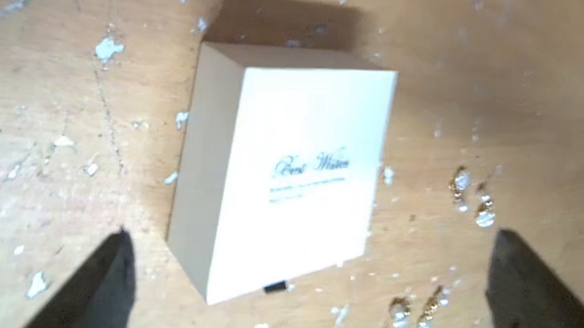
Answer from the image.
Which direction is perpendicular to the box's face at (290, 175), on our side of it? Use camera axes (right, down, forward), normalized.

(0.59, 0.39, -0.70)

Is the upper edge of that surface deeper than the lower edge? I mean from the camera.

No

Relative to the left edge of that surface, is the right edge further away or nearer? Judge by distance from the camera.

Further away

